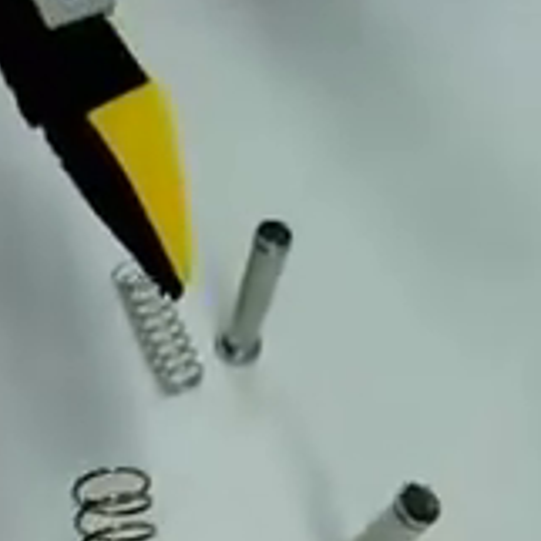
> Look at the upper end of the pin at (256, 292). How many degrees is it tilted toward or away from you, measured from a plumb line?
2 deg toward
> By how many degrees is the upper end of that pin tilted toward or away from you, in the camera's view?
50 deg toward
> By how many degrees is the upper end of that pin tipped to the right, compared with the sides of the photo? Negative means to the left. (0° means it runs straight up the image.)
18
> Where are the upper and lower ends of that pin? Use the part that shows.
(279, 220) and (232, 363)
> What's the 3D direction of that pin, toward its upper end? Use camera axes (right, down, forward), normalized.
[0.22, -0.64, -0.74]
